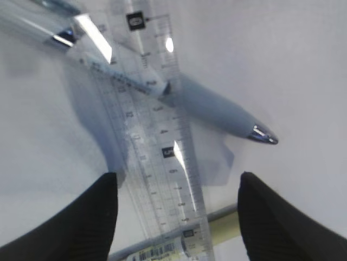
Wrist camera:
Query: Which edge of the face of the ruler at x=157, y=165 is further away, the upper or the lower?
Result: lower
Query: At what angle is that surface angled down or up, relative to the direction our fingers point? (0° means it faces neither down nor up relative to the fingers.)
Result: down by 11 deg
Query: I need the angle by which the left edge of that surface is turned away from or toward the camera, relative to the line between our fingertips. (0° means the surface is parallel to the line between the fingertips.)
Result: away by 1 deg
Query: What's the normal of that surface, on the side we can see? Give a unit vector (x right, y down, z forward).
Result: [-0.02, 0.56, -0.83]
